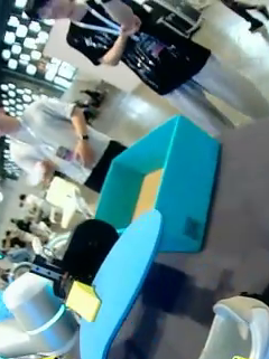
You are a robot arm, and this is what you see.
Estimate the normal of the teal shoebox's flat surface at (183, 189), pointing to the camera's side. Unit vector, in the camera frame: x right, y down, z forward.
[0.50, -0.27, -0.83]

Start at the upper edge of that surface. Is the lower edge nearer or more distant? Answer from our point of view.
Nearer.

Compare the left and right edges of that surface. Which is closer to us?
The left edge.

